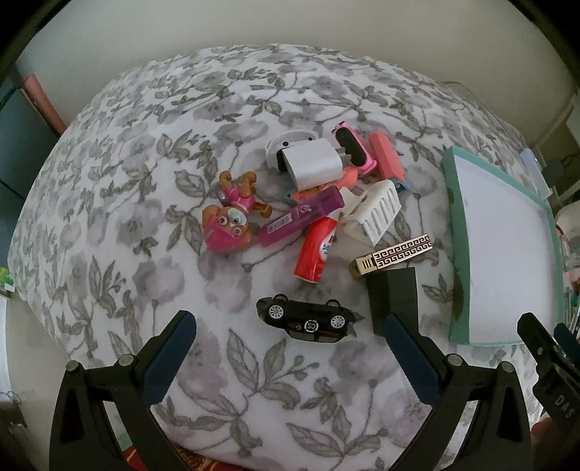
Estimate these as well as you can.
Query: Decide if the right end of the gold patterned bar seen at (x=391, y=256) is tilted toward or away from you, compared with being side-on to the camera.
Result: Away.
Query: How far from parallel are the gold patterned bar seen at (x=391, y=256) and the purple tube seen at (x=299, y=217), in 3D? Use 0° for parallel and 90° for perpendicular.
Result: 37 deg.
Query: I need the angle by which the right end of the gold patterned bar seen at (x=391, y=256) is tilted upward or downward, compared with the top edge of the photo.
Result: Up by 21 deg.
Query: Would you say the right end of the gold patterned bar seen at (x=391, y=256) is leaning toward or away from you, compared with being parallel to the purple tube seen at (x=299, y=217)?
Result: Away.
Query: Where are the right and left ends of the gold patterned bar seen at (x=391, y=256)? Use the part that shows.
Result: (x=431, y=240) and (x=350, y=270)
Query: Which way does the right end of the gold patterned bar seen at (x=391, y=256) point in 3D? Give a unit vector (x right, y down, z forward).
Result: x=0.95, y=-0.29, z=0.09
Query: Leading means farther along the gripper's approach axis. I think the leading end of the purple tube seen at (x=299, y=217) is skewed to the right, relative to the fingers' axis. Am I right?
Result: No.
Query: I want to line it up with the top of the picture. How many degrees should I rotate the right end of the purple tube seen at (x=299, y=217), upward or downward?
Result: Turn it down by 31 deg.
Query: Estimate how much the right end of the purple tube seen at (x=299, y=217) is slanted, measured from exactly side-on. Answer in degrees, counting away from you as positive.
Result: -27
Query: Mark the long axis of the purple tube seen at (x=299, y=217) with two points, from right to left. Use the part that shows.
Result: (x=341, y=193) and (x=257, y=242)
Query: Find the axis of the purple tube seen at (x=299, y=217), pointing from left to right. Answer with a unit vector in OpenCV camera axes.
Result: x=0.75, y=-0.42, z=-0.50
